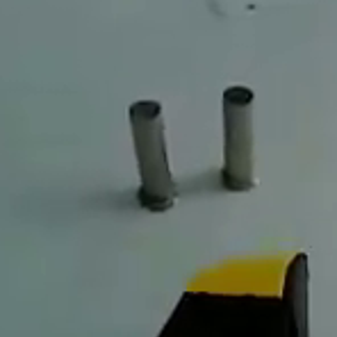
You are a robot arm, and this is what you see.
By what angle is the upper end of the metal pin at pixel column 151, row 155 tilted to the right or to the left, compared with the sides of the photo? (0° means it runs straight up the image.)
left by 10 deg
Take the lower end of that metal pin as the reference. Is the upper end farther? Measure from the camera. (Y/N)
N
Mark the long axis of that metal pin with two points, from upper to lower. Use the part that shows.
column 143, row 101 and column 161, row 209
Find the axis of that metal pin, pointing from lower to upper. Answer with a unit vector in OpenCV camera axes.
x=-0.10, y=-0.76, z=-0.65
